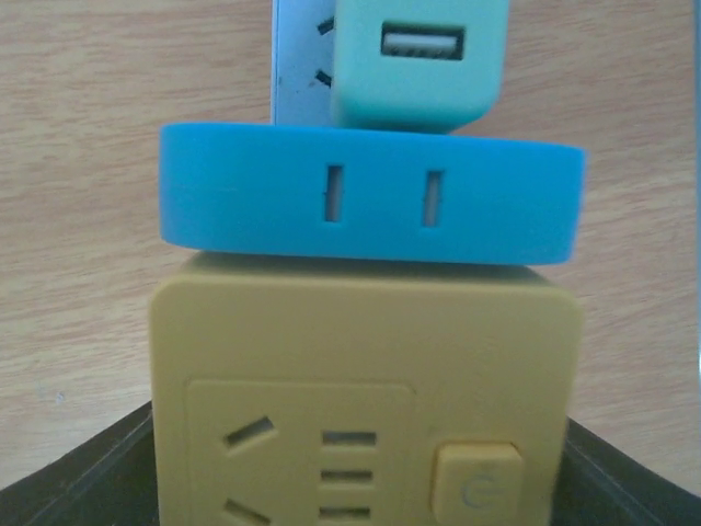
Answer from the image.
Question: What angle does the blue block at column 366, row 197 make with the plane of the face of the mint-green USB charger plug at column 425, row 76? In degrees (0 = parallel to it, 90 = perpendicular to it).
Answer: 2°

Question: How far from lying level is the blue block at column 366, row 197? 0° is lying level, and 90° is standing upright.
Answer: 1°

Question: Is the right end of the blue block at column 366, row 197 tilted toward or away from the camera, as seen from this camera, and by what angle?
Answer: 6° away from the camera

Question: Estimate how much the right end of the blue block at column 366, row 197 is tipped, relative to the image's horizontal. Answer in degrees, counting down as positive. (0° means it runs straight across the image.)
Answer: 3

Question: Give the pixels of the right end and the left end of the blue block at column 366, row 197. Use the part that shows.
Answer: column 579, row 210 and column 160, row 185

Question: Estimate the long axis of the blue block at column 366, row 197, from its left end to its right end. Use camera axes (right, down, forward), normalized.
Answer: [1.00, 0.05, 0.05]

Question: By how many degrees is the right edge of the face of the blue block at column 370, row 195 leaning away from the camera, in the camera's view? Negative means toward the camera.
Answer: 5

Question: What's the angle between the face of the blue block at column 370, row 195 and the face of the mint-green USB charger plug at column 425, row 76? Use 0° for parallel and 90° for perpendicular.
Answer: 3°

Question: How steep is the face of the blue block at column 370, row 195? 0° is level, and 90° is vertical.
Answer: 3°

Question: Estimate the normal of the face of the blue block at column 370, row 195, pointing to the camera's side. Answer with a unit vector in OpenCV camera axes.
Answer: [0.04, 0.16, -0.99]

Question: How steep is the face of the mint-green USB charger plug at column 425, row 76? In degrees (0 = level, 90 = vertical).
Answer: 2°

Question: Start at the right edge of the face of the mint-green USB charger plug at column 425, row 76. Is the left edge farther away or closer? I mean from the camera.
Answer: closer

